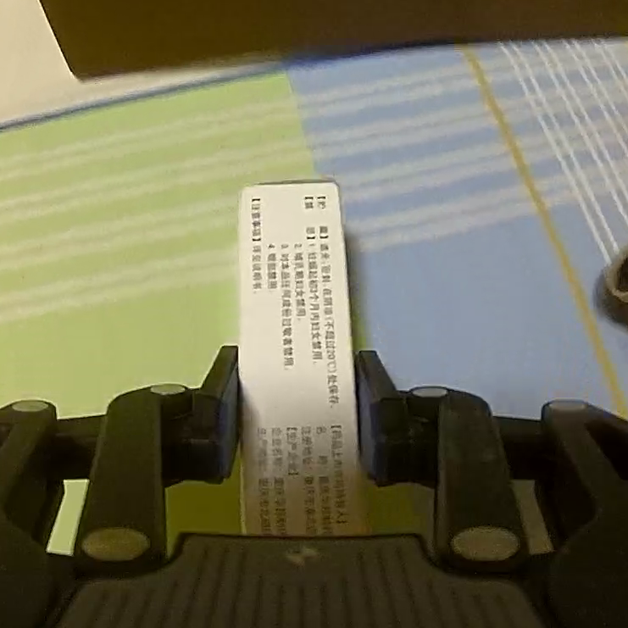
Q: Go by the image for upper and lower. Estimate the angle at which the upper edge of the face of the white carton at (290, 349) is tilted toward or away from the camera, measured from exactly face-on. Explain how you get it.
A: Normal (right, down, forward): (0.03, -0.26, -0.96)
Result: Away from the camera by 12°.
